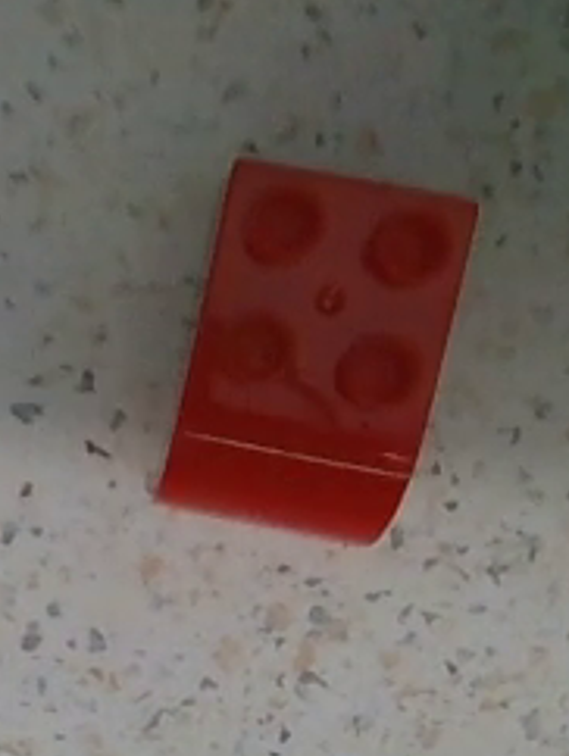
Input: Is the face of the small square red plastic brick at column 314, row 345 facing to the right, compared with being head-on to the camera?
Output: Yes
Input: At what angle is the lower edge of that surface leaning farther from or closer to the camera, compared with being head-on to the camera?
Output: Closer to the camera by 4°
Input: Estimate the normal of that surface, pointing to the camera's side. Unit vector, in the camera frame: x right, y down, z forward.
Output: [0.13, -0.04, -0.99]
